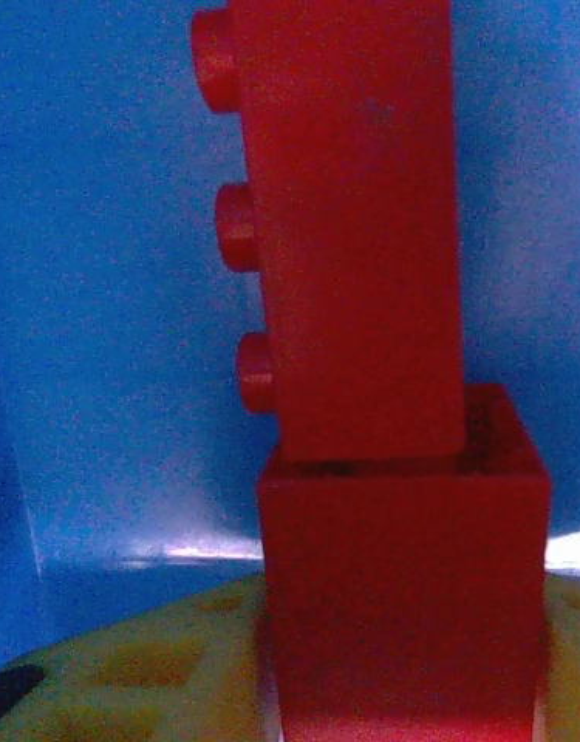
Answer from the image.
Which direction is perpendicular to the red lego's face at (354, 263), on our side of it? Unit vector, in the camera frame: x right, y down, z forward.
(-0.18, 0.25, -0.95)

